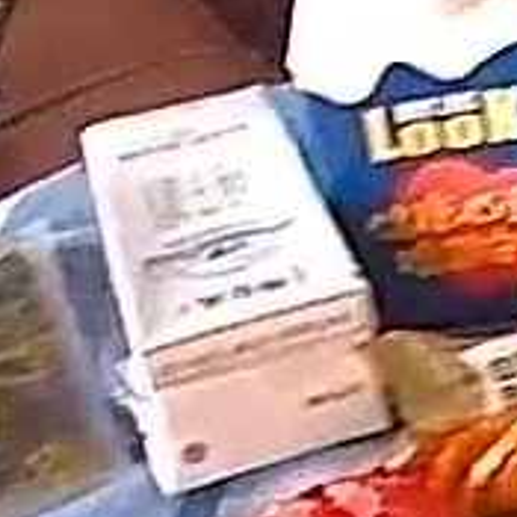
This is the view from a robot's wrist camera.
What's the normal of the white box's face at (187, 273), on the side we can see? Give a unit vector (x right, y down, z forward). (-0.16, -0.88, -0.45)
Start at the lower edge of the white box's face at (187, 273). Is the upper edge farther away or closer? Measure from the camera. farther away
